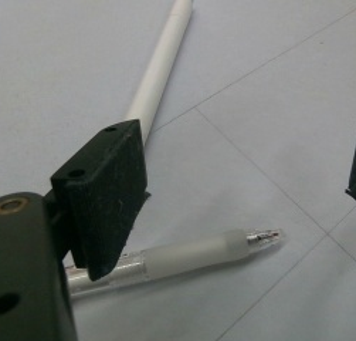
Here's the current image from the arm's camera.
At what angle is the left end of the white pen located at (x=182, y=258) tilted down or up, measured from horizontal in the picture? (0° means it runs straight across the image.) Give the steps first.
Ends: left (x=68, y=286); right (x=283, y=232)
Result: 14° down
